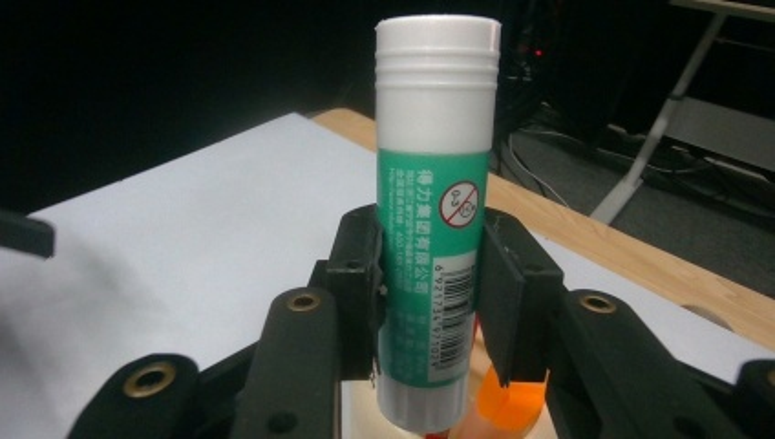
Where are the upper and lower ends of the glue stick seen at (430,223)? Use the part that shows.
(437,15) and (423,433)
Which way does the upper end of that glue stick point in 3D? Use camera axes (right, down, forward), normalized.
[0.00, -0.96, -0.27]
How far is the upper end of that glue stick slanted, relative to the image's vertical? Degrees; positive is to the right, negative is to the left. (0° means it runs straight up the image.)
2
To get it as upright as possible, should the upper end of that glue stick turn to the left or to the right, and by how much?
turn it 11° to the right
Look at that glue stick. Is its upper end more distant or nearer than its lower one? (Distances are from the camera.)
nearer
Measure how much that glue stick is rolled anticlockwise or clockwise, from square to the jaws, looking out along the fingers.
0°
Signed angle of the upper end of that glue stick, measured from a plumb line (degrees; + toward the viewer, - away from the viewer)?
-23
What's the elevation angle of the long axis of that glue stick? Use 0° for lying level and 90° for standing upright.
65°
